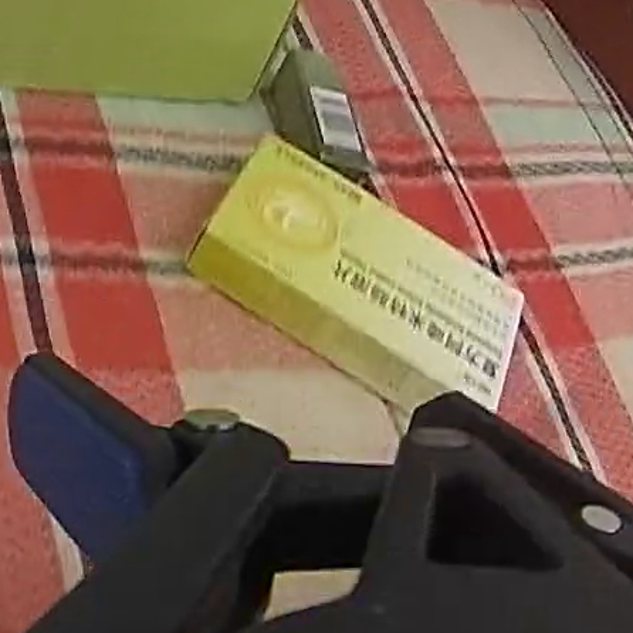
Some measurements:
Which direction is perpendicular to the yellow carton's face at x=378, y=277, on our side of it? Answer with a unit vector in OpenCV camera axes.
(0.45, -0.60, -0.67)
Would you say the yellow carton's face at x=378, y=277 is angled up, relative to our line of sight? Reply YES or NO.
YES
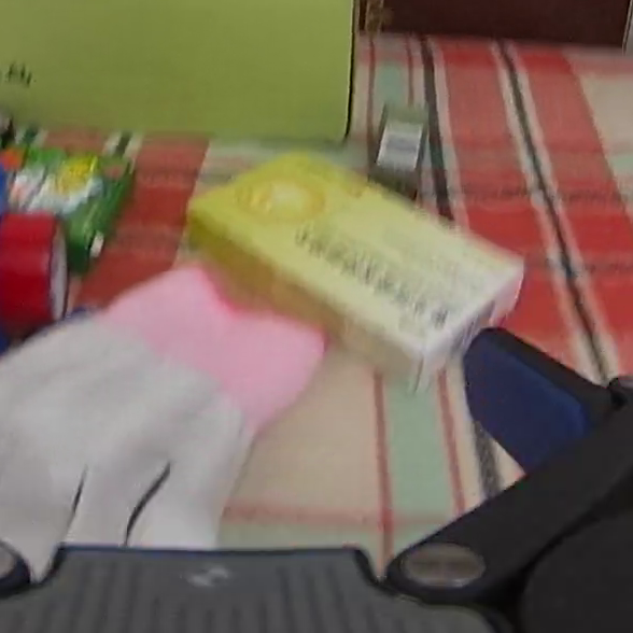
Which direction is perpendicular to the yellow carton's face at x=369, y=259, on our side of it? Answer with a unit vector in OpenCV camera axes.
(0.05, -0.72, -0.69)
